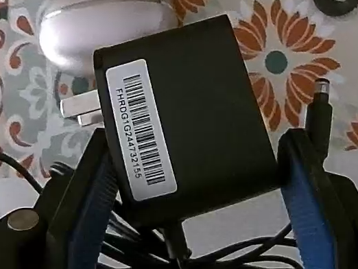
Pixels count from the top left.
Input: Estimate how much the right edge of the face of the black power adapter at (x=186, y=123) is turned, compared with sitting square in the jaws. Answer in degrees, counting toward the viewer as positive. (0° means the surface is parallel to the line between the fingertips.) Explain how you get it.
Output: Normal (right, down, forward): x=-0.19, y=-0.20, z=-0.96
Line between the fingertips: x=1.00, y=0.01, z=-0.04
Result: 9
